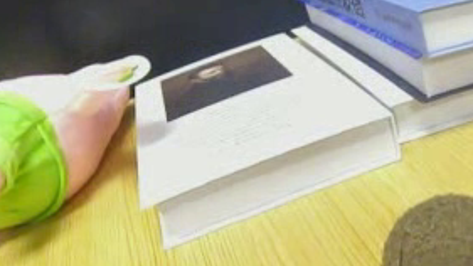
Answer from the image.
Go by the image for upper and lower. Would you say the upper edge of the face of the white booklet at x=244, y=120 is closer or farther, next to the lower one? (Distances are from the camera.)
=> Farther.
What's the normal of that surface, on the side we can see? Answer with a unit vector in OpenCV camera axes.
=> (-0.35, -0.83, -0.43)
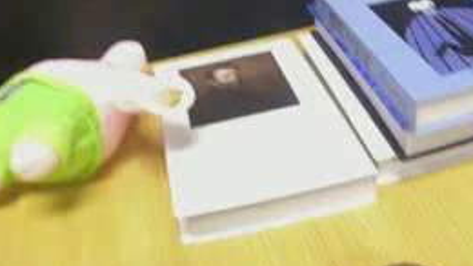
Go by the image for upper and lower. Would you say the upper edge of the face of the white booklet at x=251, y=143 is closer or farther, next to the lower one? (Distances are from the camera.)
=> Farther.
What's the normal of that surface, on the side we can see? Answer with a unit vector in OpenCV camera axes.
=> (-0.17, -0.78, -0.60)
